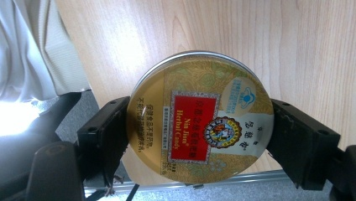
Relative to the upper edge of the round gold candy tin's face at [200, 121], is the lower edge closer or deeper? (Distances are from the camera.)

Deeper.

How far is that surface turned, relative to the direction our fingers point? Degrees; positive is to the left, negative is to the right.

2

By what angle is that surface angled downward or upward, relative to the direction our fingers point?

4 degrees down.

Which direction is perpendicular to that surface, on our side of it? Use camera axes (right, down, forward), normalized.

(-0.03, 0.36, -0.93)

